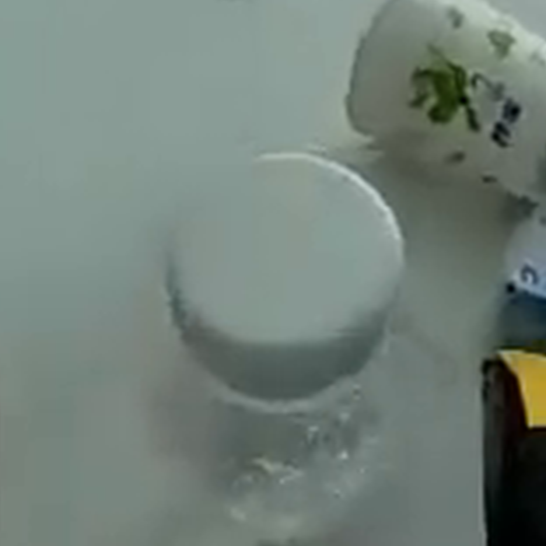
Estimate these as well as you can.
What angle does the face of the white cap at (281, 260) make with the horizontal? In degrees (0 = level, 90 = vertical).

5°

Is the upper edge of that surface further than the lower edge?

yes

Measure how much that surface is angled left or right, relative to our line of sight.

1° left

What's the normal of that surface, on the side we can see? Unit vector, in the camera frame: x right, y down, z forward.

x=-0.02, y=-0.38, z=-0.93

